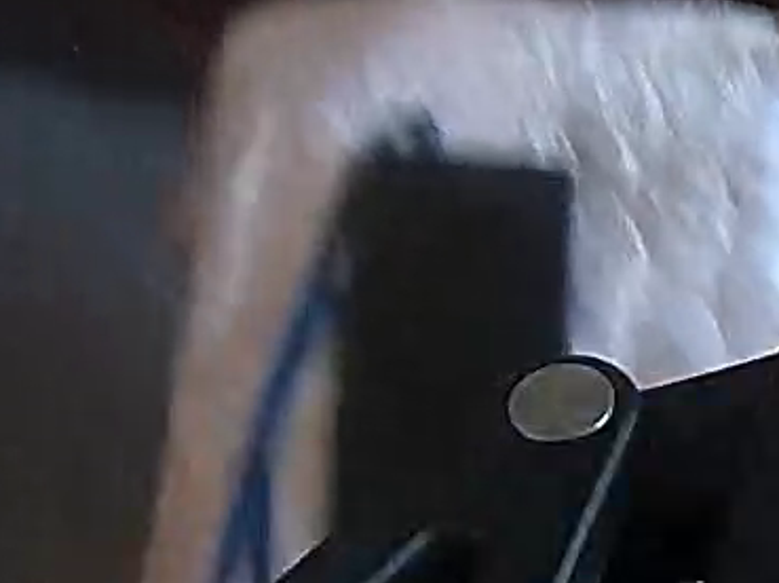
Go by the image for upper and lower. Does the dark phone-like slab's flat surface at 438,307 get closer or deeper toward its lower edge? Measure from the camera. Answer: Closer.
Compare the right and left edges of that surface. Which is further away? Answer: Left.
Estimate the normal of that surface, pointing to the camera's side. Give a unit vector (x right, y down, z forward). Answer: x=-0.19, y=-0.38, z=-0.91
